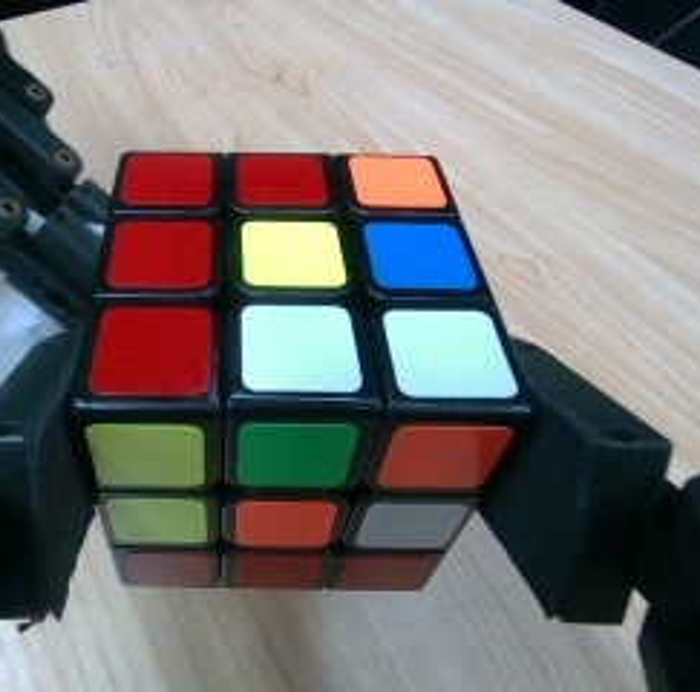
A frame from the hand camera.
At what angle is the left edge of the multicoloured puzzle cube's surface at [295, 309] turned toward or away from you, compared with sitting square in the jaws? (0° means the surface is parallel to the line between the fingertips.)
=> Toward by 1°.
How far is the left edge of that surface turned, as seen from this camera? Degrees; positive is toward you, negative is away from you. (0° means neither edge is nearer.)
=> 9
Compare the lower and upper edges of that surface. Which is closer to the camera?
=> Lower.
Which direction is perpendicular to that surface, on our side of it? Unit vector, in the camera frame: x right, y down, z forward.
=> x=0.17, y=-0.64, z=-0.74
